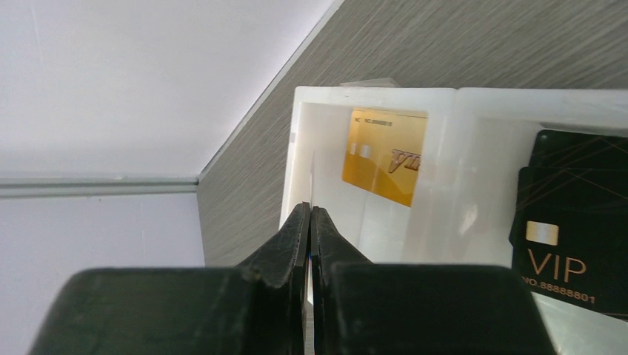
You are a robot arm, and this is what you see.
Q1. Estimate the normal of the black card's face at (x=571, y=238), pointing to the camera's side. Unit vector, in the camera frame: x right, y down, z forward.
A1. [-0.81, -0.02, -0.58]

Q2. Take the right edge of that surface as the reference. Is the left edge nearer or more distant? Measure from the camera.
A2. more distant

